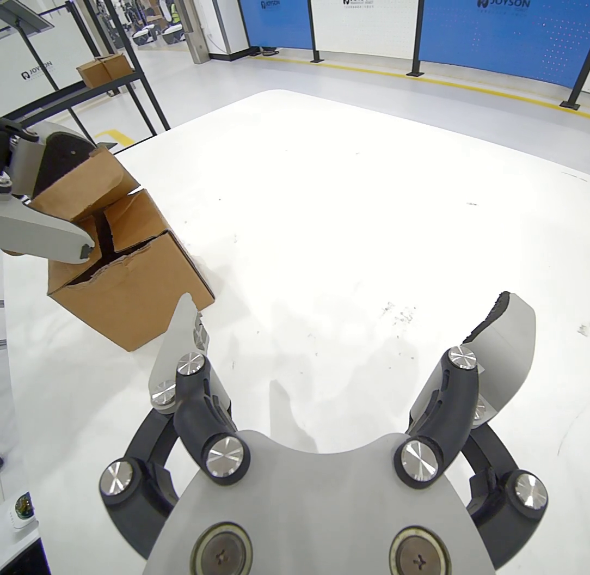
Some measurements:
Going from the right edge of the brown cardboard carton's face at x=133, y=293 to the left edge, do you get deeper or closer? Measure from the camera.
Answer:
Closer.
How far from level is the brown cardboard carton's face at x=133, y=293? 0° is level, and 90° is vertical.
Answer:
89 degrees.
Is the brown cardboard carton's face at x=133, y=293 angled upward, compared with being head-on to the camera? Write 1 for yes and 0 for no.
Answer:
0
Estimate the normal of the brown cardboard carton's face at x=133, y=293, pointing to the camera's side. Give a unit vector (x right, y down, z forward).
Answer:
(0.48, 0.64, -0.59)
